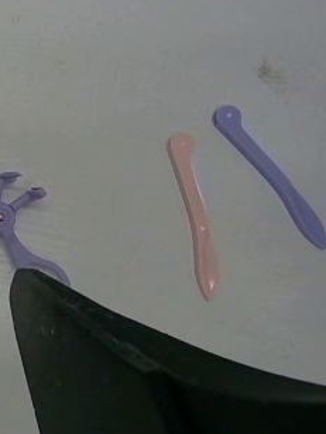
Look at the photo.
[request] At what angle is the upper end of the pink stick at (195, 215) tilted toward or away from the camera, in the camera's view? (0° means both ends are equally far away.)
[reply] away from the camera by 3°
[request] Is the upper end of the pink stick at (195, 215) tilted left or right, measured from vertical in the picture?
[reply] left
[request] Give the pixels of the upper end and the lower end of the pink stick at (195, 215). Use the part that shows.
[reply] (176, 134) and (215, 300)
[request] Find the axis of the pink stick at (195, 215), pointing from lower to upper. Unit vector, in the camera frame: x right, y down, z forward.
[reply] (-0.20, -0.98, 0.06)
